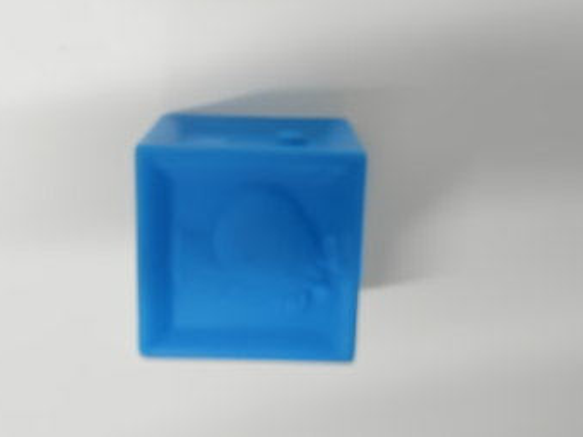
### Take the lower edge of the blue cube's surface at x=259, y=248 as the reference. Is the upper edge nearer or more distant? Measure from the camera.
Nearer.

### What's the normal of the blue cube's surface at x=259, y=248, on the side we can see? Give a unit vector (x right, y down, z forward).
(0.01, 0.23, -0.97)

